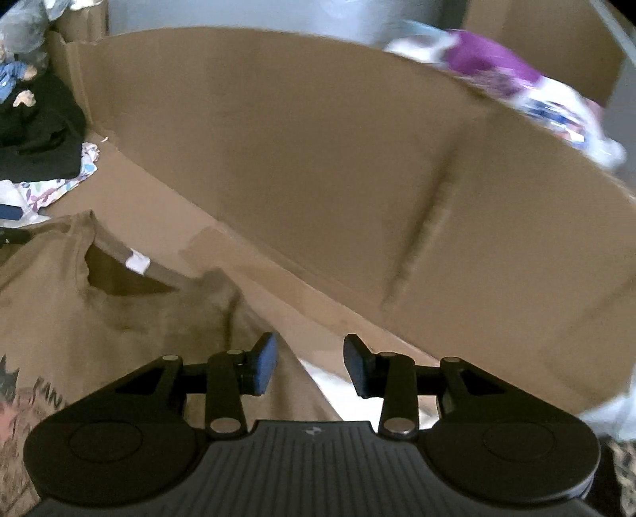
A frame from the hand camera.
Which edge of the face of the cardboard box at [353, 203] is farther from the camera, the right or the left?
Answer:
Left.
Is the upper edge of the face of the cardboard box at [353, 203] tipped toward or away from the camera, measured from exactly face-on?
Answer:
Toward.
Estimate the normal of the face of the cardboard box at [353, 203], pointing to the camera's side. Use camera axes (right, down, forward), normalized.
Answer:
[-0.60, 0.54, -0.59]
